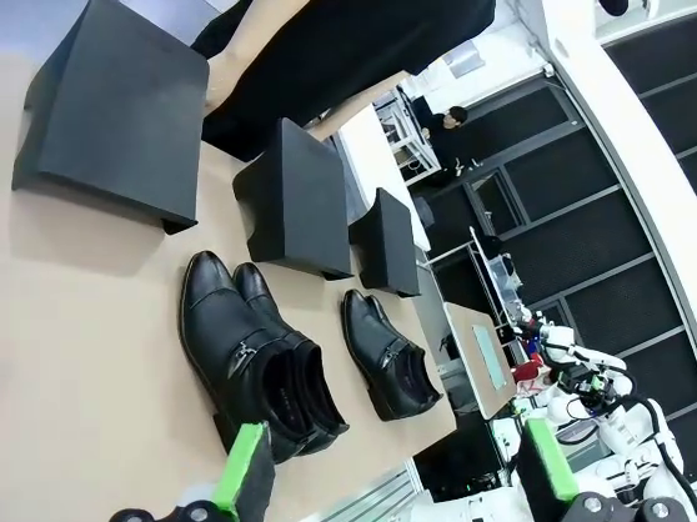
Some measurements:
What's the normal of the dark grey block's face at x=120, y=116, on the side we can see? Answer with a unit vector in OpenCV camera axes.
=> [0.89, -0.20, -0.42]
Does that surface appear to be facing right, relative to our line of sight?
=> Yes.
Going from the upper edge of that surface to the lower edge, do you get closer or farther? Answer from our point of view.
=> Closer.
